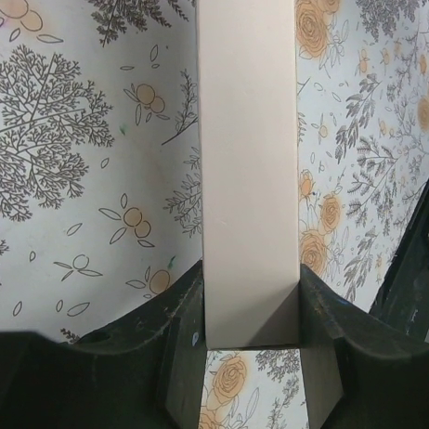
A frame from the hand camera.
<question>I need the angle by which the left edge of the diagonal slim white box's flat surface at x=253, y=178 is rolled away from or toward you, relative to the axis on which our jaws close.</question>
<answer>5° toward me.</answer>
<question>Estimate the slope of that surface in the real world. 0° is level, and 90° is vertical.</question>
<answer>39°.</answer>
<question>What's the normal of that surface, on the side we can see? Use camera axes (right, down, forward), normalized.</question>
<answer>[-0.03, 0.02, -1.00]</answer>
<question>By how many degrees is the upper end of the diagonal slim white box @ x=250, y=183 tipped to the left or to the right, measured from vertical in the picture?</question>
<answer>0°.</answer>
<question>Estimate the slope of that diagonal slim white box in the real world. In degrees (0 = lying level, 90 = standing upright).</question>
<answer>1°.</answer>
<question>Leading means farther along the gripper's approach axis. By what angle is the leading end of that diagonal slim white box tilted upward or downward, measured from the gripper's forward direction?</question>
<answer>43° upward.</answer>
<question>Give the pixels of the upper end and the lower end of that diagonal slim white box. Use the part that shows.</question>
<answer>x=248, y=0 and x=251, y=348</answer>
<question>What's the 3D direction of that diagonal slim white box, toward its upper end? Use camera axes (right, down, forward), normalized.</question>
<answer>[-0.01, -1.00, -0.02]</answer>
